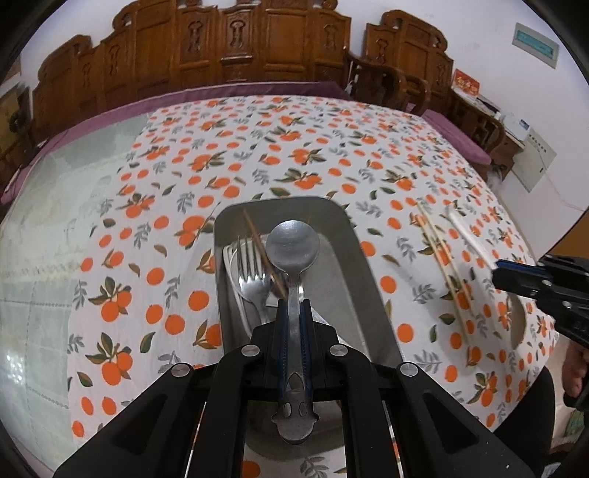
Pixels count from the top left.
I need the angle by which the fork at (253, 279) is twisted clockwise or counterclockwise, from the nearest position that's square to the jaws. CCW by 16 degrees
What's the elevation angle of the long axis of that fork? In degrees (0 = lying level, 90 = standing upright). 18 degrees
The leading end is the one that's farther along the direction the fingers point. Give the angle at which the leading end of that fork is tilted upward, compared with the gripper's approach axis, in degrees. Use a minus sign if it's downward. 62
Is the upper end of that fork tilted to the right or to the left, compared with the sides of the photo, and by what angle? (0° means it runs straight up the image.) left by 13 degrees
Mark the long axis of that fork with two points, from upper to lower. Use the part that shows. (243, 235) and (264, 323)
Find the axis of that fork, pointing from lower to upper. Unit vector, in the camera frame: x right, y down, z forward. [-0.25, -0.93, 0.25]
